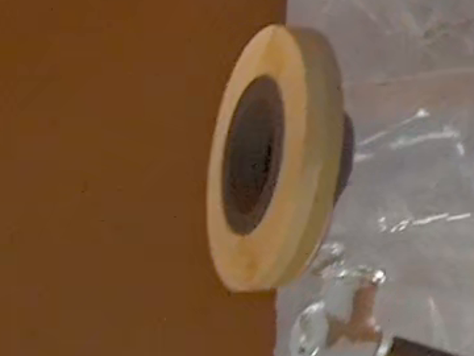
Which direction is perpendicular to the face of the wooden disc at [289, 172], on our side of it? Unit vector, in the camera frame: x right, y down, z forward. [-0.95, -0.06, -0.29]
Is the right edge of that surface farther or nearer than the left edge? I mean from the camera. nearer
